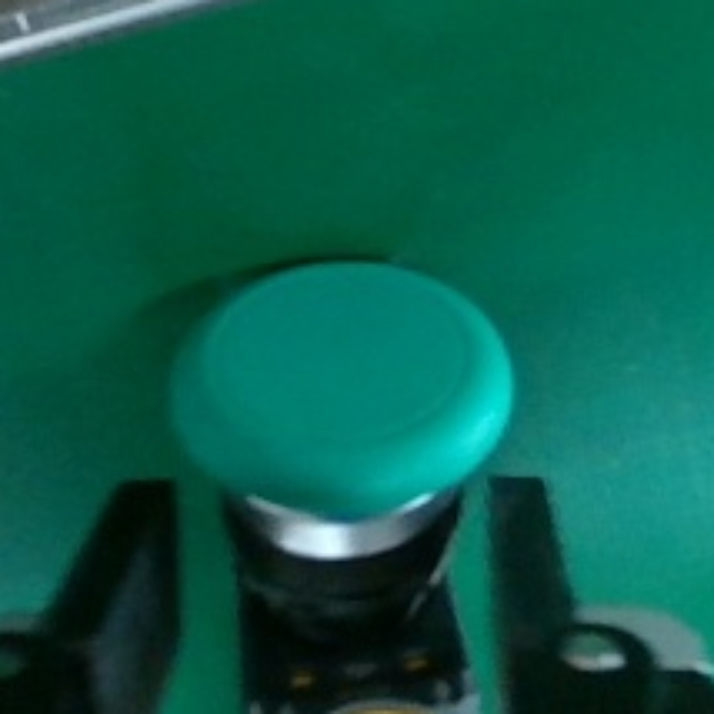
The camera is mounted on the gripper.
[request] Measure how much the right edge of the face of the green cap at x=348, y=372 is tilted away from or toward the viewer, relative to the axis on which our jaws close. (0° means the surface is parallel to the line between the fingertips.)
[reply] 0°
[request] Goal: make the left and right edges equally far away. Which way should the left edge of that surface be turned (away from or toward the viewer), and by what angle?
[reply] turn it toward the viewer by 3°
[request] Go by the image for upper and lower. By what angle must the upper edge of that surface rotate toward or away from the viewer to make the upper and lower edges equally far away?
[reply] turn it toward the viewer by 45°
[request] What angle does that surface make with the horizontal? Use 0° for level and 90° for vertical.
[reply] 85°
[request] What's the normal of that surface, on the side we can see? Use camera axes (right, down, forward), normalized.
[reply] (-0.04, -0.72, -0.70)
